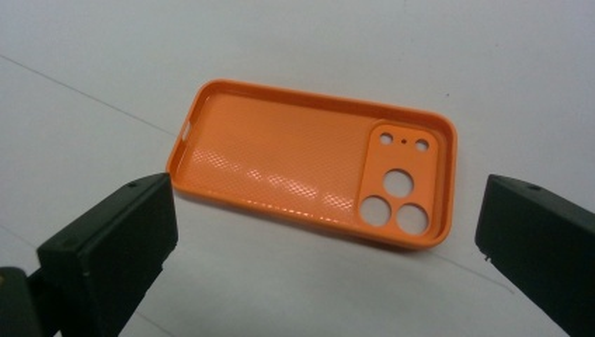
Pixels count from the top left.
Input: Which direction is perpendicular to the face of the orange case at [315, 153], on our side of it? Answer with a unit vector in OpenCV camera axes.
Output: (-0.08, -0.35, -0.93)
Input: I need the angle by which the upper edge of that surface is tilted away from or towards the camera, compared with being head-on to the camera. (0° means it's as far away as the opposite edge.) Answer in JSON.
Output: {"direction": "away", "degrees": 23}
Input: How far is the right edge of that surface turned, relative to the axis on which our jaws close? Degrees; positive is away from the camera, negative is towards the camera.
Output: -5
